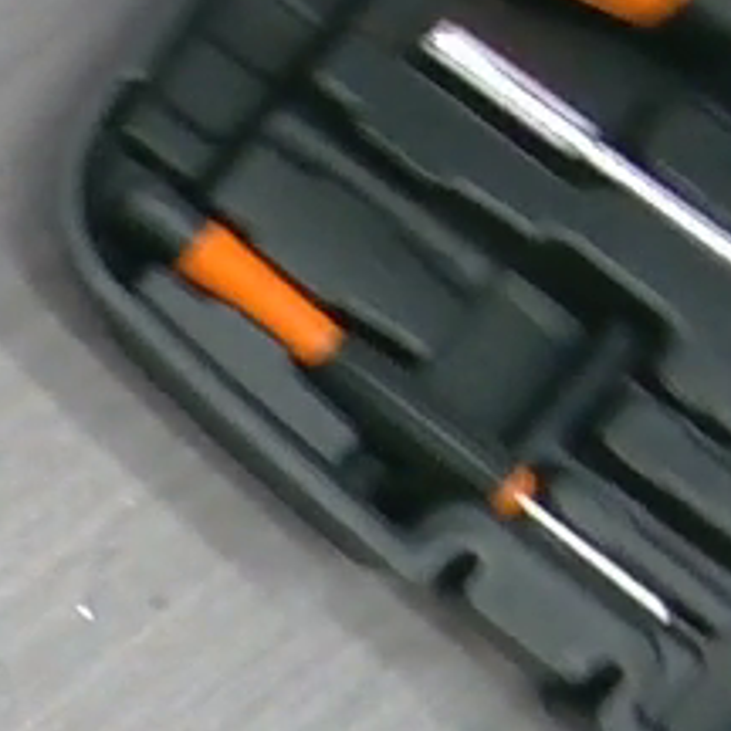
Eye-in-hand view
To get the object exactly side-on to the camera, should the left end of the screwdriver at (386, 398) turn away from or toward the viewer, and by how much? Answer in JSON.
{"turn": "away", "degrees": 12}

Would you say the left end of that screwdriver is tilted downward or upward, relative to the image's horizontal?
up

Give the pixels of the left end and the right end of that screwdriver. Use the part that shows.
(131, 195) and (671, 627)

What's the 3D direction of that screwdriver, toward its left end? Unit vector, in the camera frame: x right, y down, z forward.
x=-0.74, y=-0.65, z=-0.18

